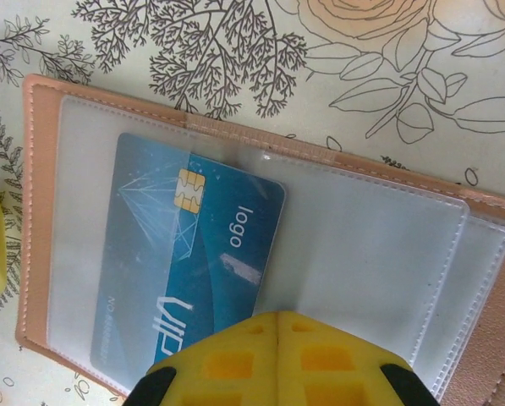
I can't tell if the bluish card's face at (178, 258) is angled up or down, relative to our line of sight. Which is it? down
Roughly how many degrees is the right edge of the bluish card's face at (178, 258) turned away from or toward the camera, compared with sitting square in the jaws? 20 deg toward
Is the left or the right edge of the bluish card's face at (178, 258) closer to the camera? right
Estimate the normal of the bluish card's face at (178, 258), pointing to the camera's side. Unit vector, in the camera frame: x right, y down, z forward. [-0.40, 0.15, -0.90]
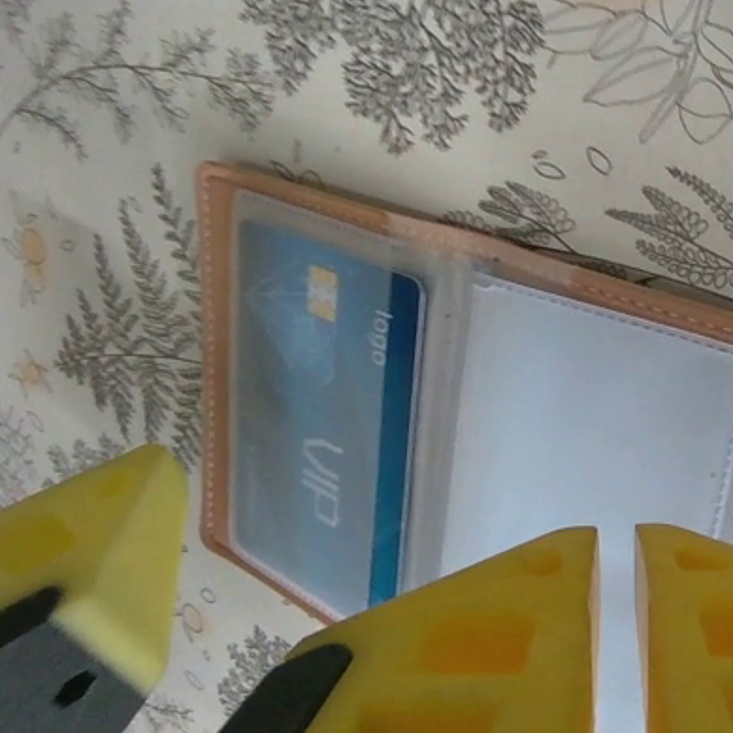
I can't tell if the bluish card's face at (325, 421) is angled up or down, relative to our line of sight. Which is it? down
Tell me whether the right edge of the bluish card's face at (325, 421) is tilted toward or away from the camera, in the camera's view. toward
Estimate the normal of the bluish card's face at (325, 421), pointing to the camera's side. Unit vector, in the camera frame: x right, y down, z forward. [-0.72, 0.24, -0.65]
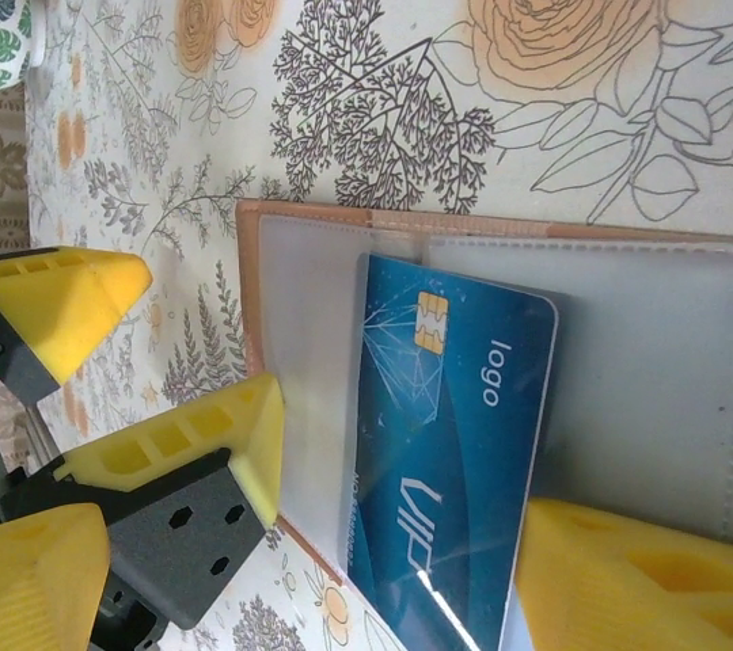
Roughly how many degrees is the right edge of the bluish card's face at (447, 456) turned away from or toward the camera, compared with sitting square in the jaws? 59 deg toward
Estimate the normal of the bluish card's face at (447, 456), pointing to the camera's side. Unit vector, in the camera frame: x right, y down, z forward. [-0.79, 0.06, -0.61]
